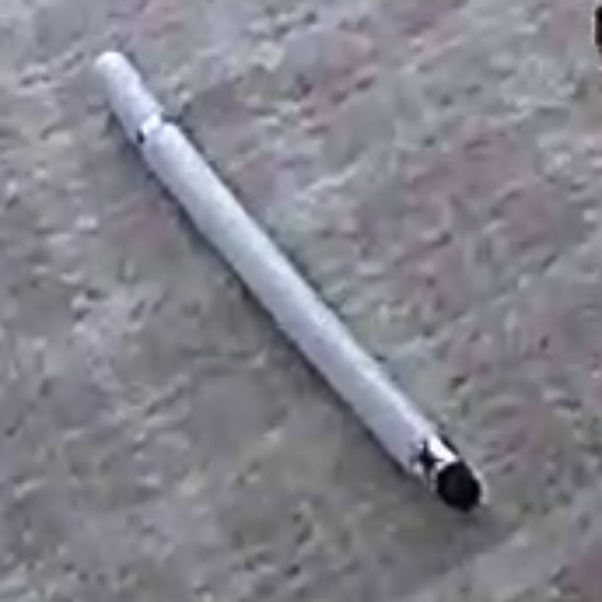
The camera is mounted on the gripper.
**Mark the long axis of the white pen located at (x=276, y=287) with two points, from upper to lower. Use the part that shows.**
(x=94, y=55) and (x=473, y=506)

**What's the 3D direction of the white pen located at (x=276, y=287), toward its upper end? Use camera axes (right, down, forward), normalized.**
x=-0.53, y=-0.58, z=0.62

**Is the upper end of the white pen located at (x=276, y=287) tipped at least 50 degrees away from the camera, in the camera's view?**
no

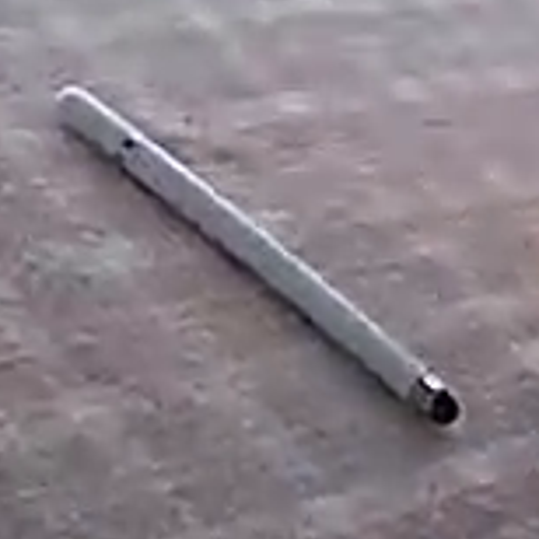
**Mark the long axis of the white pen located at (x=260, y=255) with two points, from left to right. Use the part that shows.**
(x=60, y=93) and (x=453, y=425)

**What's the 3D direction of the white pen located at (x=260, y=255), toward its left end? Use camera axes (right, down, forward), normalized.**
x=-0.75, y=-0.60, z=0.29

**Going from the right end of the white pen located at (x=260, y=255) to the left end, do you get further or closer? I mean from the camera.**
further

